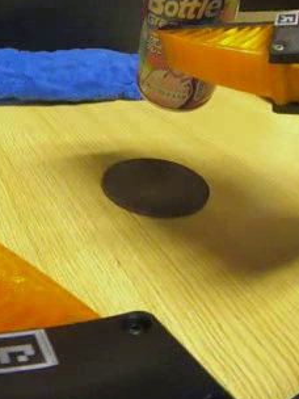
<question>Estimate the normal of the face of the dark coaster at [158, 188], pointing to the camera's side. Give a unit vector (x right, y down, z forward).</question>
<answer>[0.21, -0.78, -0.59]</answer>
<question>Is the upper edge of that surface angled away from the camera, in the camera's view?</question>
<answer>Yep</answer>
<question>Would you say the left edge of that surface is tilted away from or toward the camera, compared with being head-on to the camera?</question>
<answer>Toward the camera</answer>
